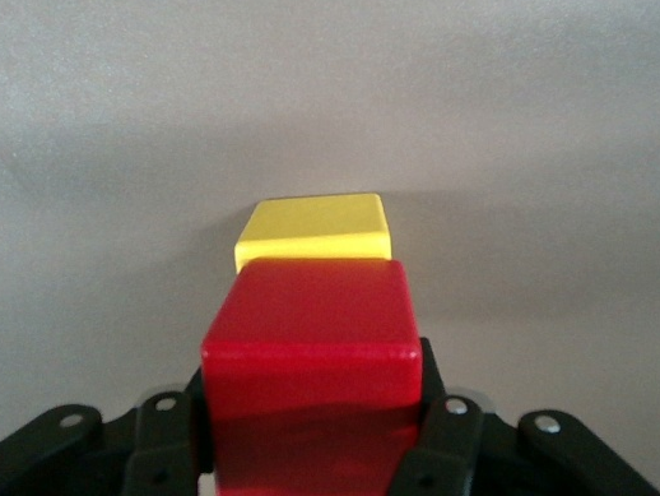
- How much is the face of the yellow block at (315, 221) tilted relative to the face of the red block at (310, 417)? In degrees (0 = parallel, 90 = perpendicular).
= 88°
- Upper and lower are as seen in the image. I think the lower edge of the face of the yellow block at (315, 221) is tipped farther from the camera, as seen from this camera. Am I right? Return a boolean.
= False
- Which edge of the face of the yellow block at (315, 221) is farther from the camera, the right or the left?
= The left edge
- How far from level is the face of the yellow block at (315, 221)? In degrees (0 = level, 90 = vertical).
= 89°
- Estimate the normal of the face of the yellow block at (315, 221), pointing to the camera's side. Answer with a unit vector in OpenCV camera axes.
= x=-0.08, y=-0.93, z=-0.37
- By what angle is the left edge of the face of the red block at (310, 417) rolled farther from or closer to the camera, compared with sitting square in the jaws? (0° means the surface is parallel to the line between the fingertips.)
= 0°
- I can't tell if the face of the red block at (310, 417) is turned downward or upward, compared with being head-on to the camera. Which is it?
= Downward
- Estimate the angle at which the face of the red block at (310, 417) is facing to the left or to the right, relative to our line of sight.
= To the left by 5°
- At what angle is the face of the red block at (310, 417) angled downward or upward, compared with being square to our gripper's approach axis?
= Downward by 12°
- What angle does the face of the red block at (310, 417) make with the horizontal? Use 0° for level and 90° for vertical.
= 3°
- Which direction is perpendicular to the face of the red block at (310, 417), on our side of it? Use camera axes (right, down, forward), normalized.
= x=-0.04, y=0.40, z=-0.92
